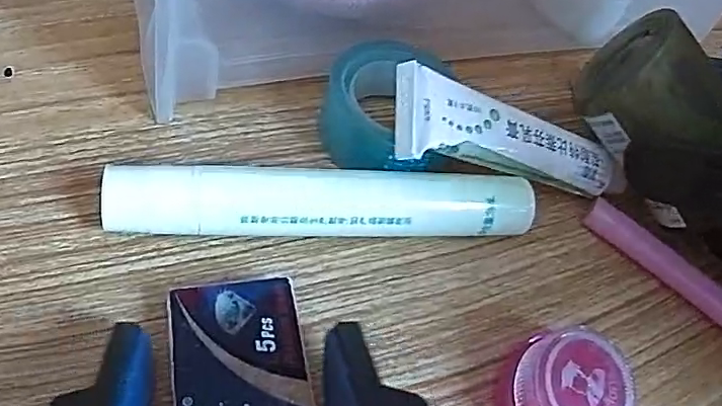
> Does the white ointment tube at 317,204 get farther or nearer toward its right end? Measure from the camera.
farther
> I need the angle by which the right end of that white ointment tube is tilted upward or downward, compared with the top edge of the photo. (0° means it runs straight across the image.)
2 degrees downward
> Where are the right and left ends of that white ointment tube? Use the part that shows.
534,211 and 100,196
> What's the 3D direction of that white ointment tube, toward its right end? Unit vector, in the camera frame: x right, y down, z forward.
(0.96, 0.03, 0.28)
